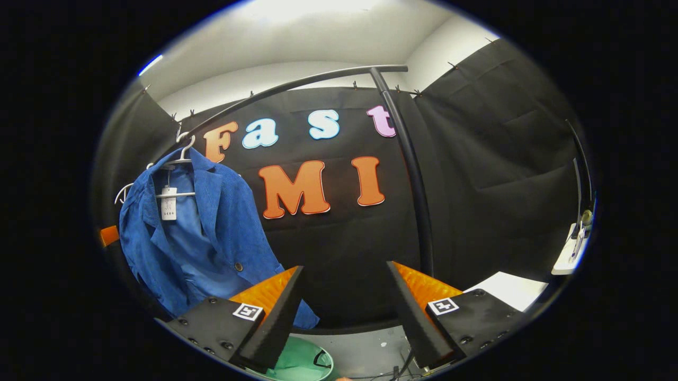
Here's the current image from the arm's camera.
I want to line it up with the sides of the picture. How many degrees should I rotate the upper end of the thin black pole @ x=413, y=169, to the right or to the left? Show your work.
Ends: upper x=371, y=67; lower x=428, y=277
Result: turn it right by 15°
